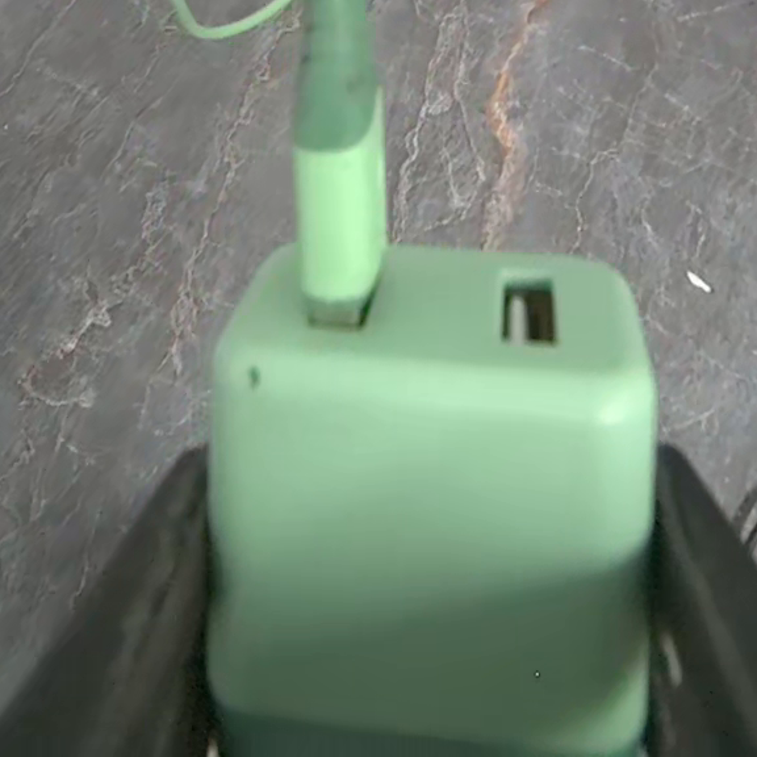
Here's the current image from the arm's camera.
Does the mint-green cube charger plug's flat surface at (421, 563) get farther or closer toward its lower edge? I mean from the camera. farther
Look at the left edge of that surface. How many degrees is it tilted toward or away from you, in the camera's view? 7 deg away
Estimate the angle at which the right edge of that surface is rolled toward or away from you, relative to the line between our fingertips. 6 deg toward
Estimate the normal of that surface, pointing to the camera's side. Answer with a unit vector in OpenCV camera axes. (-0.14, 0.50, -0.86)
